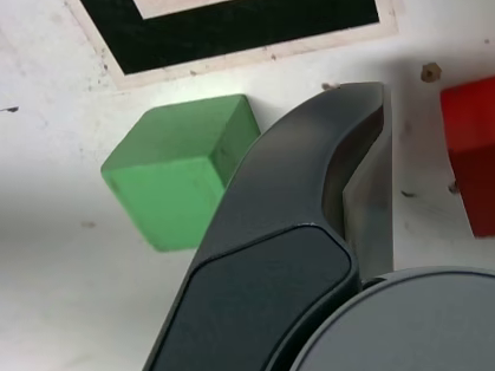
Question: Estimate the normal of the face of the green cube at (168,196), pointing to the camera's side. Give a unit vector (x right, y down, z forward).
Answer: [-0.24, 0.63, -0.74]

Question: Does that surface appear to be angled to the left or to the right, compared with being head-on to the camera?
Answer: Left

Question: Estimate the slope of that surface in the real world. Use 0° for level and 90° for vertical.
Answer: 2 degrees

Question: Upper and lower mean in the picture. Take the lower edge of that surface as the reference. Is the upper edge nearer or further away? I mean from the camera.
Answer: Nearer

